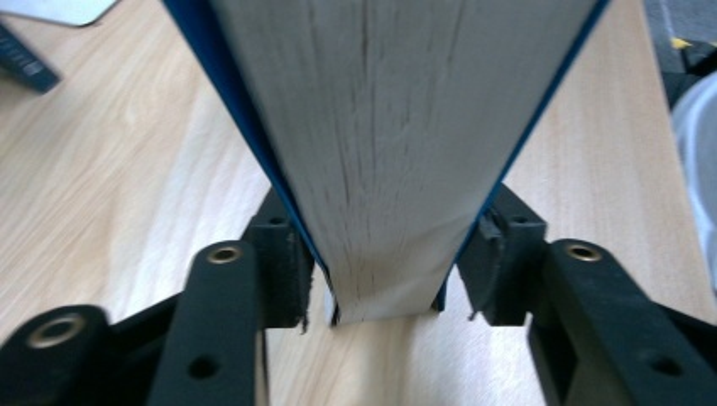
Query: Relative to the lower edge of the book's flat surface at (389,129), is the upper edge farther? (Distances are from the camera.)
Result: no
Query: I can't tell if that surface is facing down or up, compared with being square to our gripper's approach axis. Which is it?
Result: down
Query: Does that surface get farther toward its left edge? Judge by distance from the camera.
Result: no
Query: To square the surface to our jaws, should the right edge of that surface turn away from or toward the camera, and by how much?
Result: turn it toward the camera by 5 deg
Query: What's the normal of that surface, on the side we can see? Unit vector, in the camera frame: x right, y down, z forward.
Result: (0.08, 0.81, -0.58)
